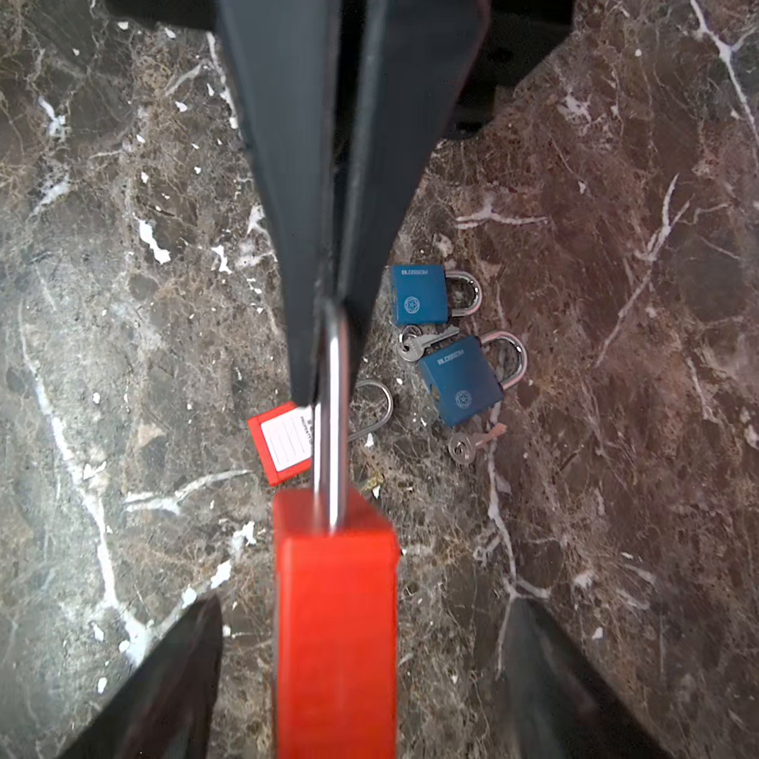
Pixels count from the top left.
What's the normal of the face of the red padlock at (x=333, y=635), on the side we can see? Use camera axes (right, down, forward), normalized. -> [0.23, 0.04, -0.97]
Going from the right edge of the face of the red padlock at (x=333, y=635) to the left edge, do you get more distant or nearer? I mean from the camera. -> Nearer
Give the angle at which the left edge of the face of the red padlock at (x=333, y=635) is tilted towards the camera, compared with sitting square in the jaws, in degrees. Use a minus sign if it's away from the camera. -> 10
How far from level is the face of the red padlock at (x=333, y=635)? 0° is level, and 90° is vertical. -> 11 degrees
